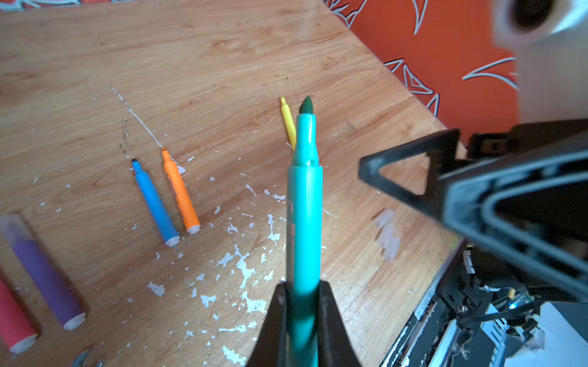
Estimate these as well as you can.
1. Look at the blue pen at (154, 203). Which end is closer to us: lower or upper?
Lower.
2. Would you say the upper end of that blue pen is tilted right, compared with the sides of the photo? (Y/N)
N
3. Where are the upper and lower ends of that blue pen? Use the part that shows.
(133, 158) and (174, 245)
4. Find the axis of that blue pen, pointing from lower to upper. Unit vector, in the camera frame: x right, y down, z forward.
(-0.56, -0.80, 0.20)
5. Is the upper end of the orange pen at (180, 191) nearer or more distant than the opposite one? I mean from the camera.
More distant.
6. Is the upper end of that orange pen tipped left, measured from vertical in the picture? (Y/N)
Y
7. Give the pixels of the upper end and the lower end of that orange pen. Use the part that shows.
(163, 148) and (195, 233)
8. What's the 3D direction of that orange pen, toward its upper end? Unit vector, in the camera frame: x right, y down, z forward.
(-0.49, -0.83, 0.26)
